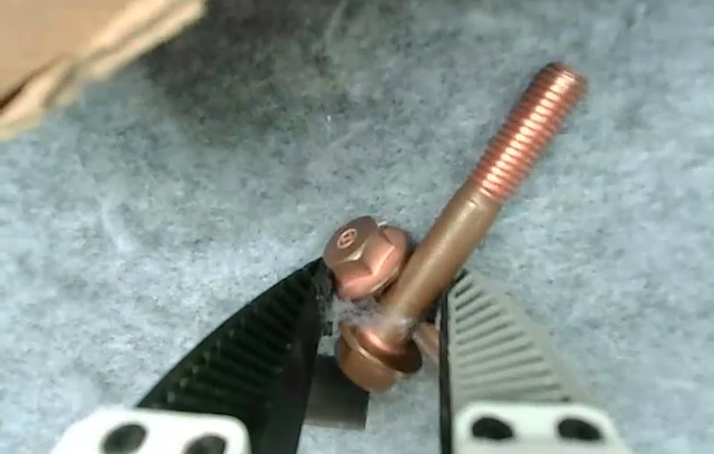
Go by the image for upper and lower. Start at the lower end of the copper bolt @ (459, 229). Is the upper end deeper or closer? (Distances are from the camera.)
closer
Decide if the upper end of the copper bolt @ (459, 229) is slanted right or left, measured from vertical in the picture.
right
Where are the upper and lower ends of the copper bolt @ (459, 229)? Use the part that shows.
(571, 69) and (353, 381)
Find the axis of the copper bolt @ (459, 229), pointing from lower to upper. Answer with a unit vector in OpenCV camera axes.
[0.52, -0.81, -0.28]
